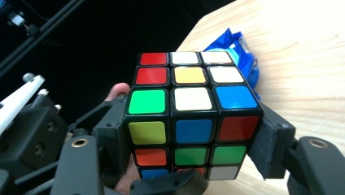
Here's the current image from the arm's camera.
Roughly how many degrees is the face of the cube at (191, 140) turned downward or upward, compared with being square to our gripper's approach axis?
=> Downward by 16°.
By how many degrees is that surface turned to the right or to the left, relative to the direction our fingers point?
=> To the right by 4°.
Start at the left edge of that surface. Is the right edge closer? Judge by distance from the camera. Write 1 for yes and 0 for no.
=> 0
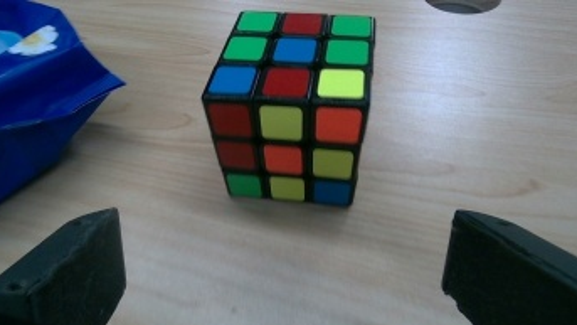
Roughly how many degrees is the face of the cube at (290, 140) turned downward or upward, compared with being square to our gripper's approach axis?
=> Downward by 37°.
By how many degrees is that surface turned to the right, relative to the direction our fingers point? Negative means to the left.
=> -13
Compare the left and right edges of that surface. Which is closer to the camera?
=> The right edge.
